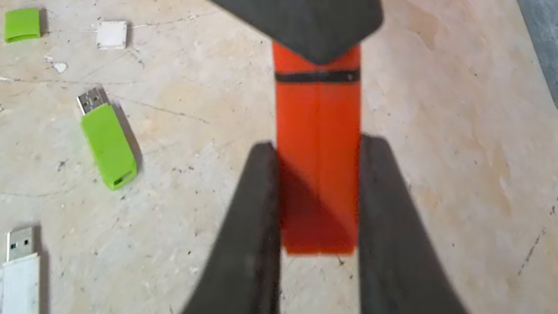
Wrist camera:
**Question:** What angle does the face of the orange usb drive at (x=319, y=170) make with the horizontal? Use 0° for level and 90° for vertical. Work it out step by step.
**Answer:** Normal (right, down, forward): (-0.05, 0.58, -0.81)
Up: (0.28, -0.11, -0.95)
Result: 46°.

